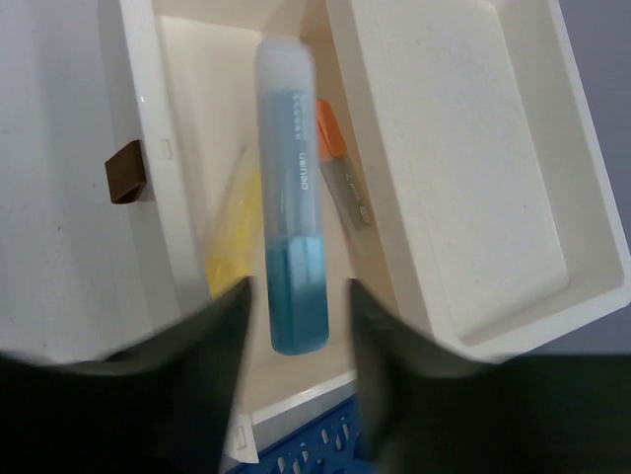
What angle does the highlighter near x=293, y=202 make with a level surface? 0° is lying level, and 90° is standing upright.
8°
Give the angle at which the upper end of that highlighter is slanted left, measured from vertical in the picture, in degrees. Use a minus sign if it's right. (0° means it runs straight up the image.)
3
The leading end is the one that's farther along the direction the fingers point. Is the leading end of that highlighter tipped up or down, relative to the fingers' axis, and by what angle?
Up by 38°
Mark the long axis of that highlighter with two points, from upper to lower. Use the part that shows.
x=285, y=38 and x=301, y=354
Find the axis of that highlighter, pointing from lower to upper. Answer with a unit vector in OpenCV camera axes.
[-0.05, -1.00, 0.03]
